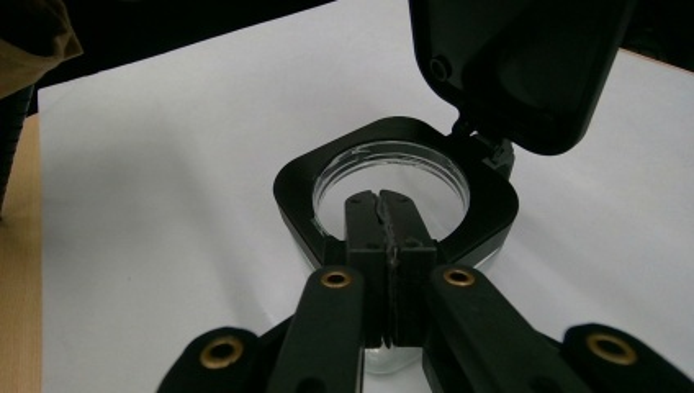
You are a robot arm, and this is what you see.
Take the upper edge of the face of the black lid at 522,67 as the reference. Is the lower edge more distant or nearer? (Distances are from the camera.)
more distant

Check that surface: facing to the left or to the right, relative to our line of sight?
left

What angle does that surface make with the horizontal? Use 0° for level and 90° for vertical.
87 degrees

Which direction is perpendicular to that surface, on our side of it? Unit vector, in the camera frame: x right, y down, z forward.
[-0.83, 0.43, -0.37]

